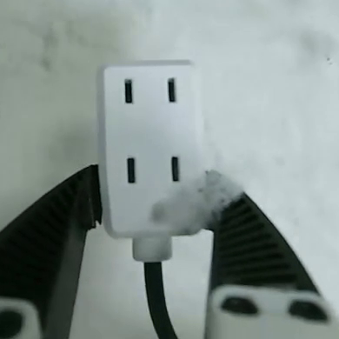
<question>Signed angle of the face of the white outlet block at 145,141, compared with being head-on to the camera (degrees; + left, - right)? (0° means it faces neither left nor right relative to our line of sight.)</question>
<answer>-2</answer>
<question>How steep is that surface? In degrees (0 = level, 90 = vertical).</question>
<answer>19 degrees</answer>
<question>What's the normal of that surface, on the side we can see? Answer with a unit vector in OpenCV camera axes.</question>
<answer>[0.10, 0.01, -0.99]</answer>
